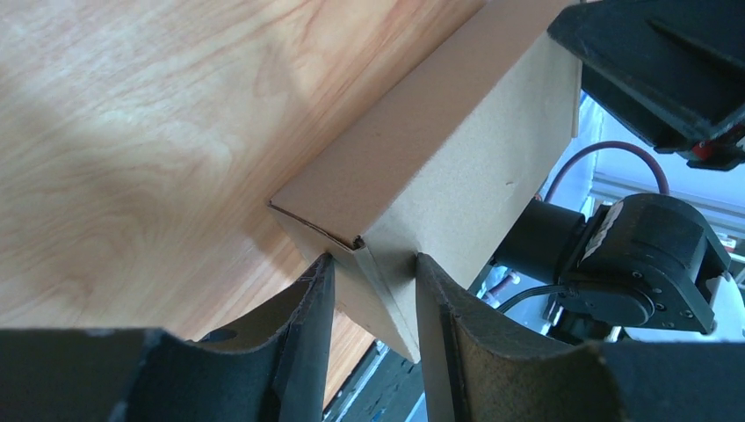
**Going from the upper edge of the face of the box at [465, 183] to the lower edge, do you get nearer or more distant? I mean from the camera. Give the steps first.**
Normal (right, down, forward): (0.70, 0.27, -0.66)
Result: More distant

